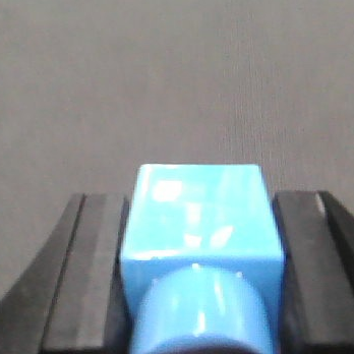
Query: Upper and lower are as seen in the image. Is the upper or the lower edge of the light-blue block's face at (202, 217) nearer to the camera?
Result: the lower edge
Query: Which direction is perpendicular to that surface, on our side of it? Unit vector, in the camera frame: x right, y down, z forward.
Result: x=-0.02, y=-0.82, z=-0.57
